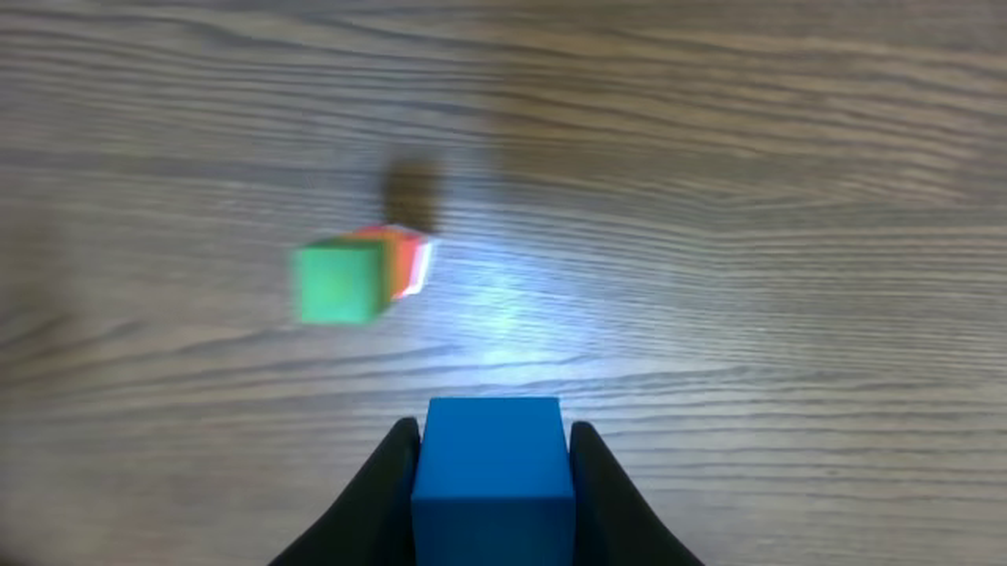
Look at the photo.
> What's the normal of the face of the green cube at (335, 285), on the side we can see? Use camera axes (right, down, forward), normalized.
(-0.03, 0.16, -0.99)
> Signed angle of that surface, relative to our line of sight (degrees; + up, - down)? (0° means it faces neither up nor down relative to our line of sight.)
-10
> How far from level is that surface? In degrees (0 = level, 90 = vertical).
4°
